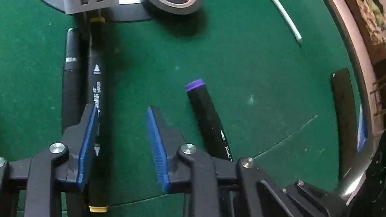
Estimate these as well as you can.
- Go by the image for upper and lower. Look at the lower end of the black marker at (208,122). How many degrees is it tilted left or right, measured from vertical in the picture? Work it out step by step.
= Ends: lower (222,164); upper (192,81)
Result: Right by 20°.
